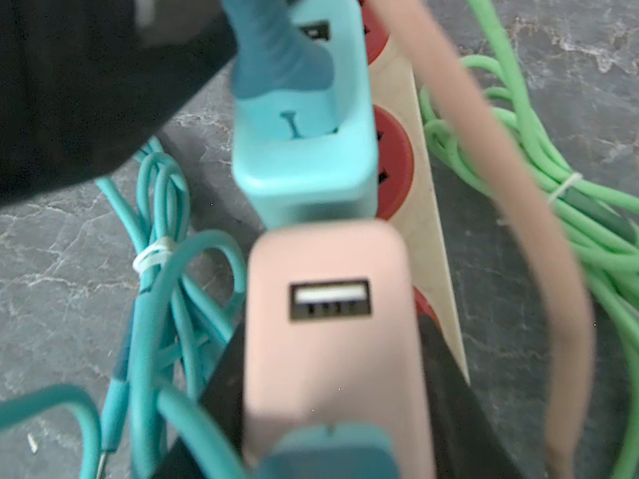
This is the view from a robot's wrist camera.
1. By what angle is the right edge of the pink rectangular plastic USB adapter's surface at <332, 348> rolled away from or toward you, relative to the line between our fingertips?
toward me by 3°
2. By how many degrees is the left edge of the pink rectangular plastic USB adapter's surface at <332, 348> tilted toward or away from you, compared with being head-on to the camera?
away from me by 4°
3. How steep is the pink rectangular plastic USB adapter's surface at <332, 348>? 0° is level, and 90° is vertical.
6°
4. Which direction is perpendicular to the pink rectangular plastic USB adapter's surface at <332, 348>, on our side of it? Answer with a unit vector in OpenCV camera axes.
x=-0.09, y=-0.14, z=-0.99
